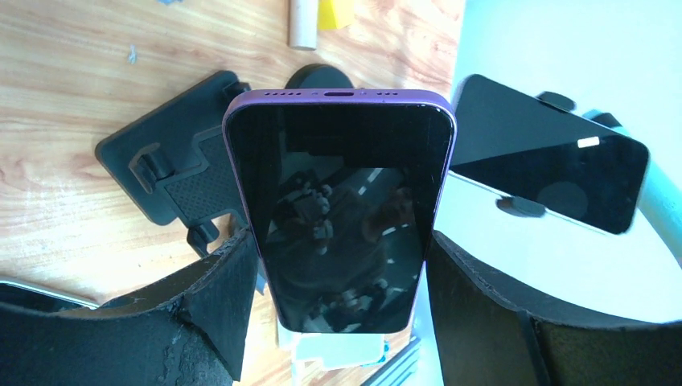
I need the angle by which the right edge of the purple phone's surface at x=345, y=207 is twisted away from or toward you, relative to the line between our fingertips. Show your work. Normal (right, down, forward): [-0.02, 0.65, -0.76]
Line between the fingertips: [1.00, 0.01, -0.01]
Result: 0°
